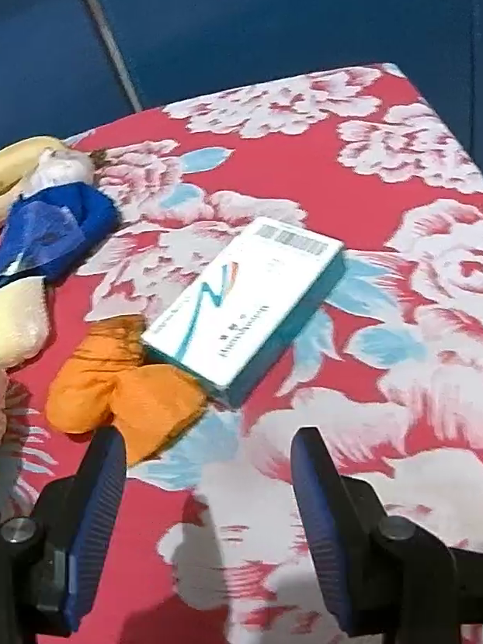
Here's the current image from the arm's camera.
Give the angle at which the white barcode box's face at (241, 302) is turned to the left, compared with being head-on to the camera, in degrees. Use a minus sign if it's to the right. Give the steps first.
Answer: Normal (right, down, forward): (-0.21, -0.61, -0.76)
Result: 16
